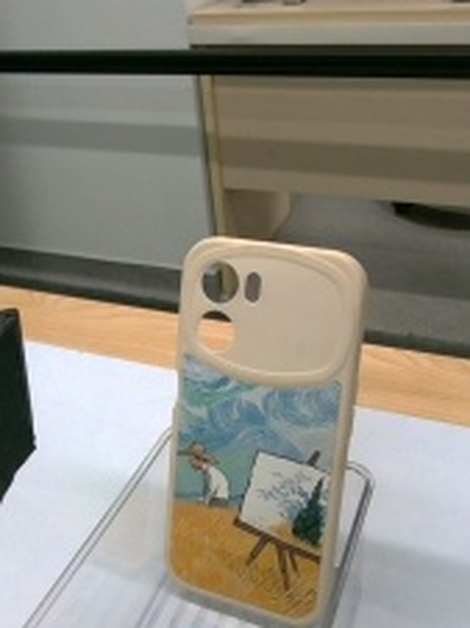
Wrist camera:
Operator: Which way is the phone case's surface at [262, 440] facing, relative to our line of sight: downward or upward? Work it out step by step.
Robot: Normal (right, down, forward): (-0.39, 0.14, -0.91)
Result: Down
